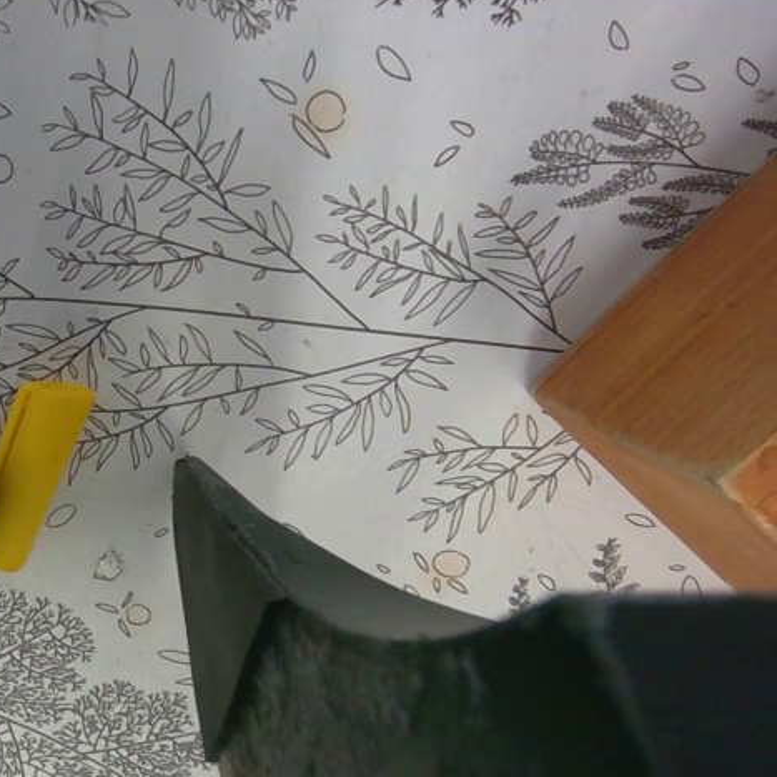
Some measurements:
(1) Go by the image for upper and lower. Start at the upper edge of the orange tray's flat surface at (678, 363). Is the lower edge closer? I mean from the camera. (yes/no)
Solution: yes
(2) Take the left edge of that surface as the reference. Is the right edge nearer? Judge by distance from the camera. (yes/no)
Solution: yes
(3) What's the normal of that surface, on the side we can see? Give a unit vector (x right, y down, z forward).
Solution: x=-0.66, y=-0.61, z=-0.44
